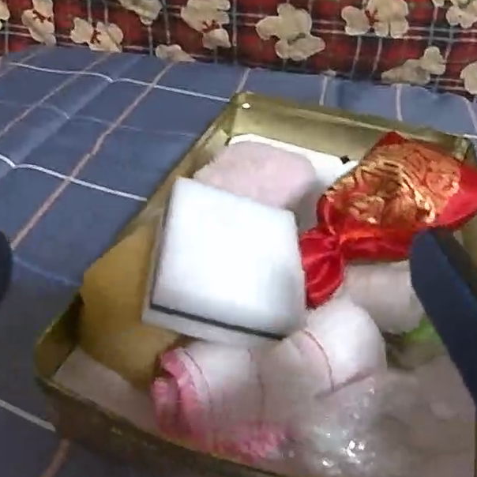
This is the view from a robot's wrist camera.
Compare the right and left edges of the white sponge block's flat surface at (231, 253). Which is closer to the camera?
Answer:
The left edge
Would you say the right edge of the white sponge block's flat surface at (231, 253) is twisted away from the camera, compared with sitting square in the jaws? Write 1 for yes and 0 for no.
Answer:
1
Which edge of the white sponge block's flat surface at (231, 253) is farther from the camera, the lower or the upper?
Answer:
The upper edge
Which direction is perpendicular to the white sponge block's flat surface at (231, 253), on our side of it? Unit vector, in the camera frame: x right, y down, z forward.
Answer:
x=0.42, y=-0.54, z=-0.73
